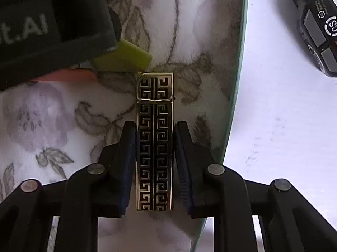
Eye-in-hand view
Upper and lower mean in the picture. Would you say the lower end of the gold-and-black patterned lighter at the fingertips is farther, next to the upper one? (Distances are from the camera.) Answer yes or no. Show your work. Ends: lower (154, 211); upper (155, 72)
Axis, upper to lower (right, down, forward): [-0.01, 0.99, 0.11]
Result: Yes.
